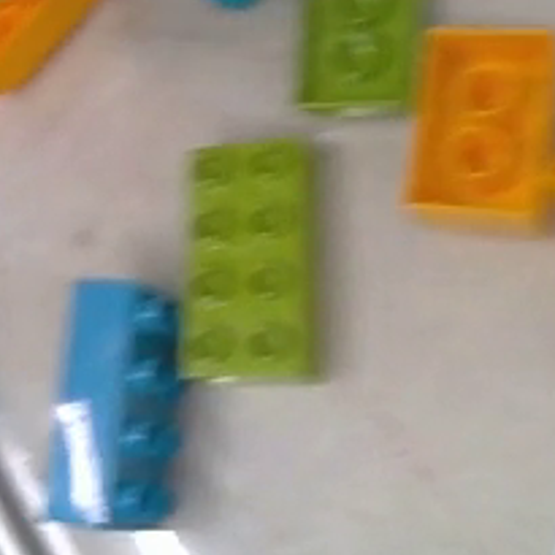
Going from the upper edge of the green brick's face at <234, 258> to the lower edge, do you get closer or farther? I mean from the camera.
closer
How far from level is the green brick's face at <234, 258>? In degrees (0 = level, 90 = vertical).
3 degrees
